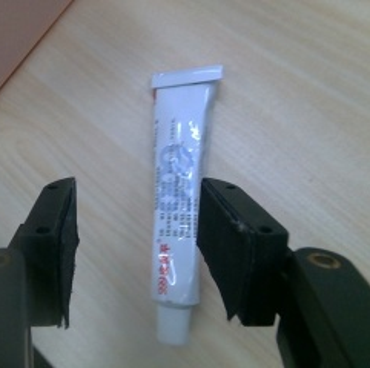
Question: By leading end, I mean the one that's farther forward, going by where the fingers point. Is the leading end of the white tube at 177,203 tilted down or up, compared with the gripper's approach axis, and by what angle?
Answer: up by 65°

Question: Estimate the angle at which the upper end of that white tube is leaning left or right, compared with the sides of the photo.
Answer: right by 2°

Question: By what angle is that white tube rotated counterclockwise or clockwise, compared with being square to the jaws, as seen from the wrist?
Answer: clockwise by 4°

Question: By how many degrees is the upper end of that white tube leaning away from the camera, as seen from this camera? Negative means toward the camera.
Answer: 6

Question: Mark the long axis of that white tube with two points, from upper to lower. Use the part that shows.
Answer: 182,67 and 172,344

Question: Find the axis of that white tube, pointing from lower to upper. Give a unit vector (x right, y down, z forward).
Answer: (0.03, -0.99, 0.15)

